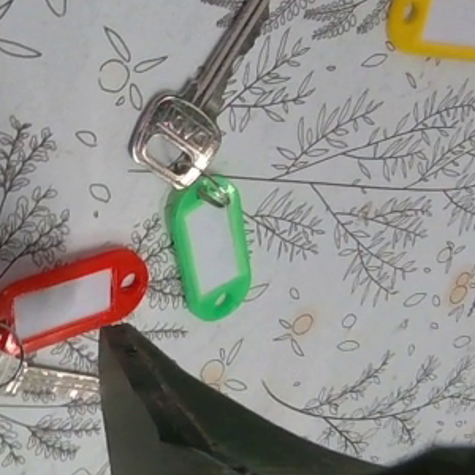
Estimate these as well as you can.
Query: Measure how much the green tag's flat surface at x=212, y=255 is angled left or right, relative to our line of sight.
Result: 41° right
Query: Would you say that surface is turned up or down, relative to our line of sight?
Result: Down
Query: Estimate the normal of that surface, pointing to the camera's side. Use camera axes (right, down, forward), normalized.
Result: (0.62, 0.38, -0.69)
